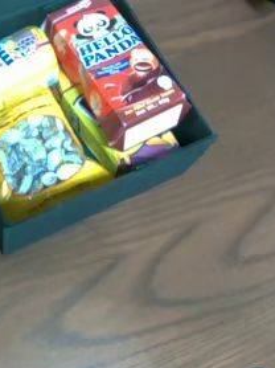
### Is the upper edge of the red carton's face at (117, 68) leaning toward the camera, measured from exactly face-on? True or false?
False.

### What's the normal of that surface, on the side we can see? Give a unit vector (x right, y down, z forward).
[0.10, -0.44, -0.89]

